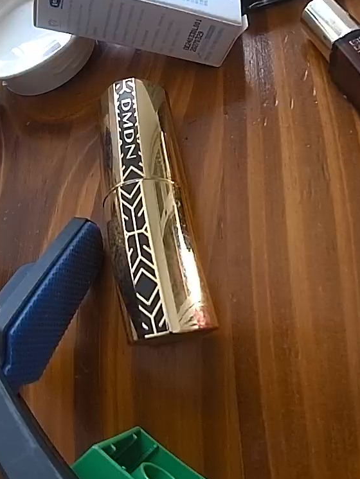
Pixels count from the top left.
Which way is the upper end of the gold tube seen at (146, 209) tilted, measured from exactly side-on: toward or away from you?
away
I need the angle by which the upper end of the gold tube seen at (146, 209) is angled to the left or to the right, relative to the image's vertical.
left by 11°
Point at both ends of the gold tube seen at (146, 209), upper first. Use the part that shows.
(126, 78) and (176, 337)
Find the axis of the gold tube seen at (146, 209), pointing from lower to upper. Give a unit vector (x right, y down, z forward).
(-0.21, -0.92, 0.33)
